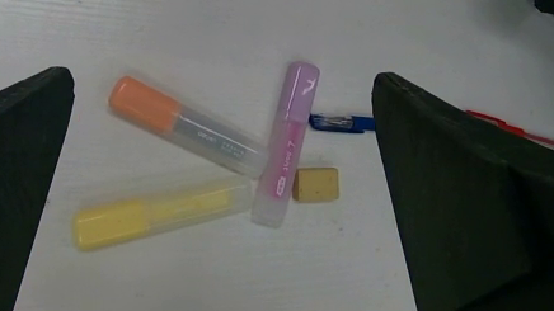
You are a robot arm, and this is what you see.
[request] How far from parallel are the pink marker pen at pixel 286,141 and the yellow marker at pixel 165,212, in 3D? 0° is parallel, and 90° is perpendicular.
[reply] 65 deg
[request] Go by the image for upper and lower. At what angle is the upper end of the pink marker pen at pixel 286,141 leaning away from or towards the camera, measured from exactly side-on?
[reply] away by 5 deg
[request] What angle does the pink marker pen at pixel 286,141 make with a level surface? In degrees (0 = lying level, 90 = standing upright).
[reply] 1 deg
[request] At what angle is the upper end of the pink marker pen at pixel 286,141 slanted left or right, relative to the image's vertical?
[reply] right by 14 deg
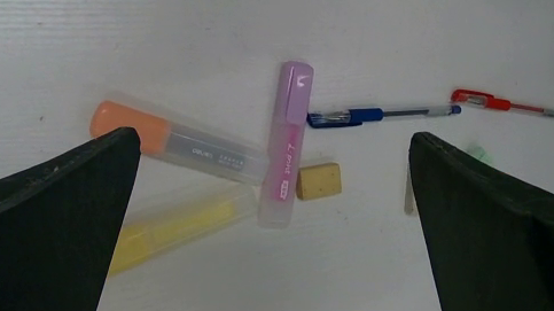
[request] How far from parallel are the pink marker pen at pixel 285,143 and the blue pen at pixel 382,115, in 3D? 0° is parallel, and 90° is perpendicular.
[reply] 78 deg
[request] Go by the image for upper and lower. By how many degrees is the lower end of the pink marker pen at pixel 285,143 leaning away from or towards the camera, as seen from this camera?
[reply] away by 1 deg
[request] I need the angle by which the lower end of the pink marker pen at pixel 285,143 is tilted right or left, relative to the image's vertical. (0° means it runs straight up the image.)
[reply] left by 8 deg
